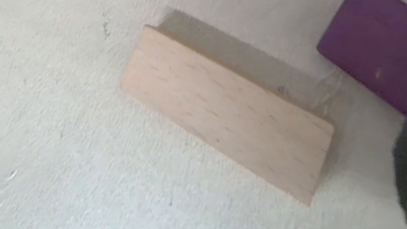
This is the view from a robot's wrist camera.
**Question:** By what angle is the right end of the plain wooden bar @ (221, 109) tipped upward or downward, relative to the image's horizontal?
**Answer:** 32 degrees down

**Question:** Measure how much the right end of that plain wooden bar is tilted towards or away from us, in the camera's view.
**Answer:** 10 degrees towards

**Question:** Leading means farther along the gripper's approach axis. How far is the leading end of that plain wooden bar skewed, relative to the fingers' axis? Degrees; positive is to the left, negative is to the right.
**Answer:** 58

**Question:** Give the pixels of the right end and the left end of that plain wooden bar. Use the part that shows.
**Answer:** (322, 172) and (132, 53)

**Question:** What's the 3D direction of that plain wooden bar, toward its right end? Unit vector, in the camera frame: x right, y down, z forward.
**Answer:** x=0.86, y=0.47, z=-0.20

